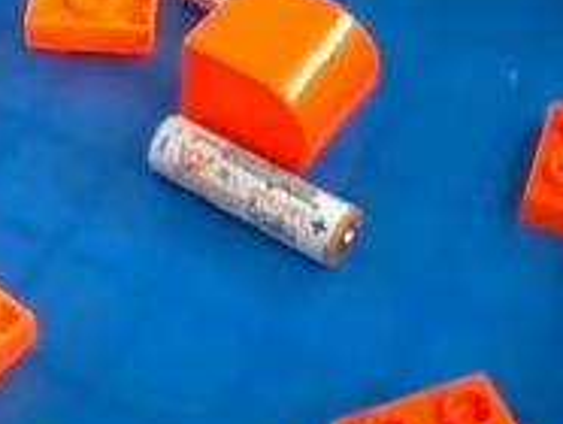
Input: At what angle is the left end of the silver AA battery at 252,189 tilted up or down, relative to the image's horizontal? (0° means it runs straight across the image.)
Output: 27 degrees up
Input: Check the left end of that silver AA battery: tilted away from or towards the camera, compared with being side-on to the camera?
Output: away
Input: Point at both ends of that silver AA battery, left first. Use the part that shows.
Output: 153,138 and 352,240
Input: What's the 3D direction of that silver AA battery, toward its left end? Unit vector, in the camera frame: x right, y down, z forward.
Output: x=-0.86, y=-0.44, z=0.25
